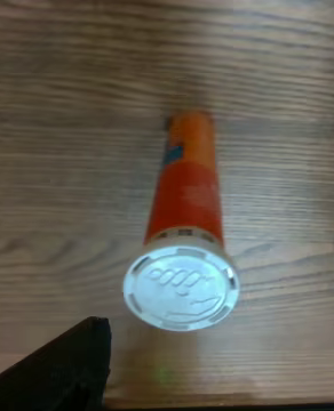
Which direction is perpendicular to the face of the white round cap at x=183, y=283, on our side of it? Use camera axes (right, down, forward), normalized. (-0.06, 0.49, -0.87)
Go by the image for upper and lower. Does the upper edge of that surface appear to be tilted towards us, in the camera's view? Yes
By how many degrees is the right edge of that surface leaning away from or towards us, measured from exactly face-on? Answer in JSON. {"direction": "towards", "degrees": 1}
